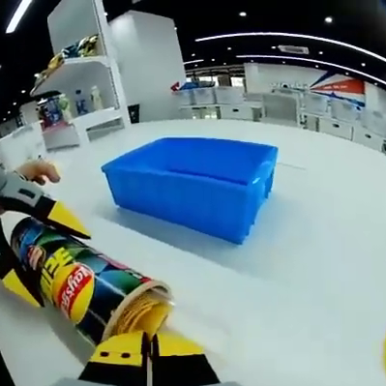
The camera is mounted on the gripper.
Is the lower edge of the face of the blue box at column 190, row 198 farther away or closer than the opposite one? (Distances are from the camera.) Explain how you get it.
Normal (right, down, forward): x=-0.49, y=0.52, z=-0.70
Result: Farther away.
